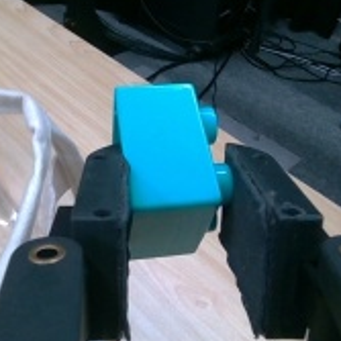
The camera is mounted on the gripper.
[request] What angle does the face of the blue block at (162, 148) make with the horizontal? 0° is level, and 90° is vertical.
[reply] 23°
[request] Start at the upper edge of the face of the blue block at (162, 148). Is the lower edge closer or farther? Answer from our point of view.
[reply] closer
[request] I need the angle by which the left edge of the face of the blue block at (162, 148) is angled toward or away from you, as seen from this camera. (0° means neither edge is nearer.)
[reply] 2° toward me
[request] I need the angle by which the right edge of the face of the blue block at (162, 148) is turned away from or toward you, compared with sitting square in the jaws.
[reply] 1° toward me
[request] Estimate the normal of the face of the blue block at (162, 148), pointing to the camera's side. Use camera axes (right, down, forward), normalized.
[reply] [0.05, -0.38, -0.92]
